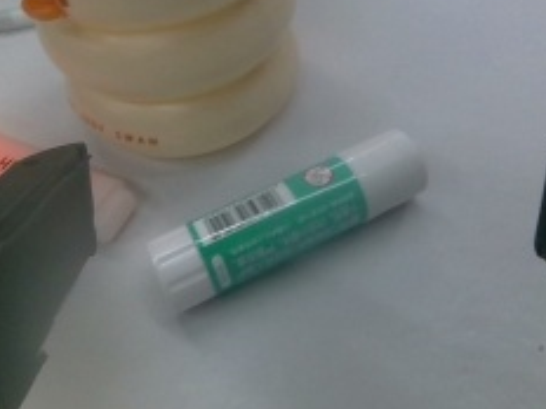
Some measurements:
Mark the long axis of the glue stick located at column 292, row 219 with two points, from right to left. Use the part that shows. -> column 423, row 156 and column 158, row 283
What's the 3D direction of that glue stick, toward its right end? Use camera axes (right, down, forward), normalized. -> (0.89, -0.41, 0.21)
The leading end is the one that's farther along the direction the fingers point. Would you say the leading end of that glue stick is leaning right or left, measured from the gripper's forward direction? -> right
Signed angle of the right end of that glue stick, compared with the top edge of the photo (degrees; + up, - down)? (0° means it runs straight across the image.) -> 26
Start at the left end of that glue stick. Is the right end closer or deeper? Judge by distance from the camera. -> deeper
